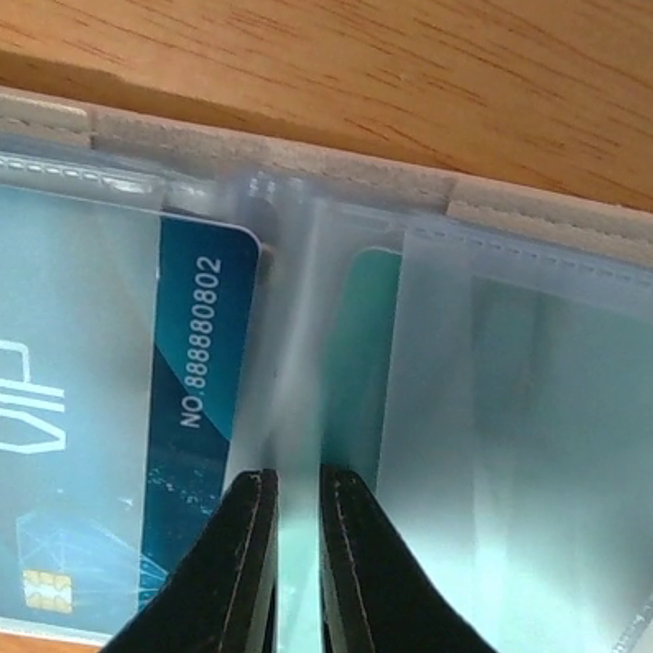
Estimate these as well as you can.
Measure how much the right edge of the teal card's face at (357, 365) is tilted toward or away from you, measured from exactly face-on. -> toward by 2°
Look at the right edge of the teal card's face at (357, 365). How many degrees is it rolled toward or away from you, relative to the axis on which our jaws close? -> toward by 6°
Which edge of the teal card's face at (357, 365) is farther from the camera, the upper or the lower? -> lower
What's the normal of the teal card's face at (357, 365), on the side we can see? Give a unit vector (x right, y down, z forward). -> [-0.07, 0.48, -0.88]
